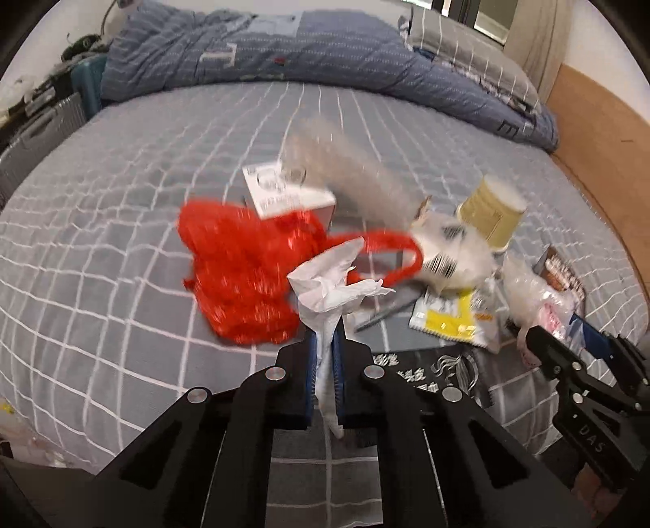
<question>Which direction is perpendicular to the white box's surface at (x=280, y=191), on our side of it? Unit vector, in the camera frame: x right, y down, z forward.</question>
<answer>[0.19, -0.53, -0.83]</answer>
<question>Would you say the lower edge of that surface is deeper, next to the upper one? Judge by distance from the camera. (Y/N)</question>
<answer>N</answer>
